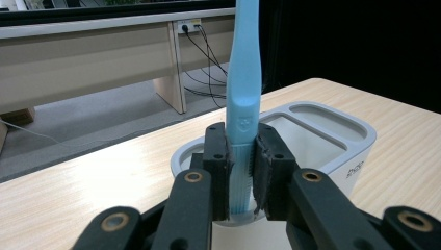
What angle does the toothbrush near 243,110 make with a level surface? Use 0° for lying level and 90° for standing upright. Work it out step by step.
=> Ends: lower 240,214; upper 246,0
Axis, upper to lower (right, down, forward): x=0.01, y=0.94, z=0.33
Up: x=-0.04, y=-0.85, z=-0.53
Result: 78°
